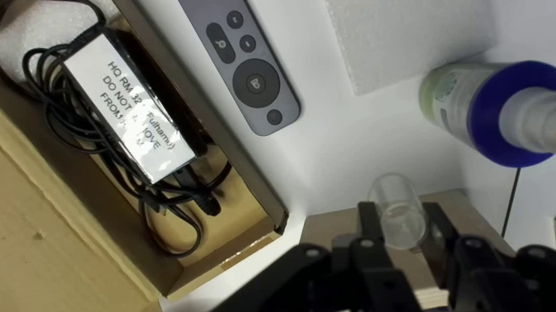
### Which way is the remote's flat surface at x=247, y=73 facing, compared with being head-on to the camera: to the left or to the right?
Left

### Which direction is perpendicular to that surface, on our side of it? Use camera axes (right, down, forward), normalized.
x=-0.16, y=0.22, z=-0.96

